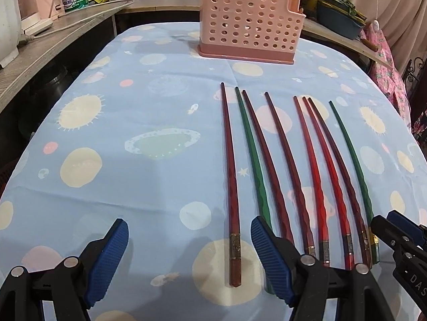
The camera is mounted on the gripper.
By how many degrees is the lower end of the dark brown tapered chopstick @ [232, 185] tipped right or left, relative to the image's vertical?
right by 4 degrees

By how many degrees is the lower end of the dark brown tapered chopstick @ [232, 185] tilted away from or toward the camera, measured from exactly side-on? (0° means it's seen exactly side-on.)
toward by 39 degrees

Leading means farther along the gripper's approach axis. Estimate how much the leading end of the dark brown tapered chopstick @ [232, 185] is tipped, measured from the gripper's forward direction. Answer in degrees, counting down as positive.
-39

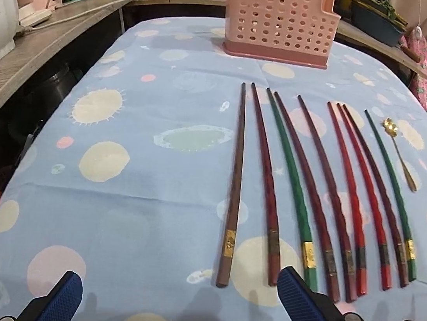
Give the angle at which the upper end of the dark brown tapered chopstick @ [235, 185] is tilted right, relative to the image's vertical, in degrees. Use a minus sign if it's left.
6

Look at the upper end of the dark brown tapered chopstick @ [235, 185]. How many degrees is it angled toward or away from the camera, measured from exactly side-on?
away by 45 degrees

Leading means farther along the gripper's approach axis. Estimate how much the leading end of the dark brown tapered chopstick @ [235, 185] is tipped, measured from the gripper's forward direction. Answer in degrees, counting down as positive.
-44

